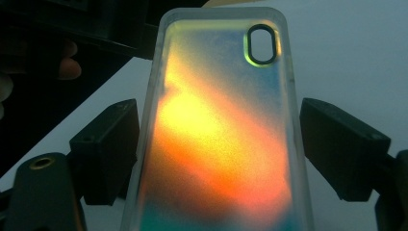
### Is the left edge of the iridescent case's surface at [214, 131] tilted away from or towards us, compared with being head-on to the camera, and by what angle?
2° away from us.

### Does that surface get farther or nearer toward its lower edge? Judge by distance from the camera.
Nearer.

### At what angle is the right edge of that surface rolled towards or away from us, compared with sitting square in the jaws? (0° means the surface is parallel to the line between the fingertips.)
5° towards us.

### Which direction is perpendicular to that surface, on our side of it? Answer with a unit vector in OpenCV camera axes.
(-0.07, -0.30, -0.95)

